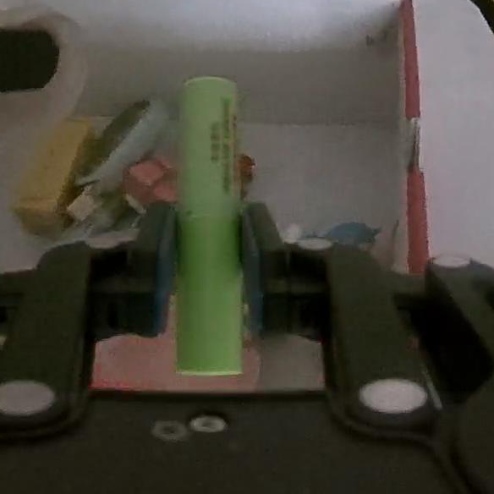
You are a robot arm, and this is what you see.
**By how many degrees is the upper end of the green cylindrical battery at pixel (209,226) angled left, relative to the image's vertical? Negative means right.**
0

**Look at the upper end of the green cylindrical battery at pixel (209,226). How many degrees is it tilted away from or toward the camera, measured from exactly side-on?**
25 degrees away.

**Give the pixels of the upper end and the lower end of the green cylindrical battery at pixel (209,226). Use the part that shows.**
(208,77) and (210,375)

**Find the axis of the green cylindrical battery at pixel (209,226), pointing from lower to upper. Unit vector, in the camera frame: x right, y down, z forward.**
[-0.04, -0.93, 0.36]

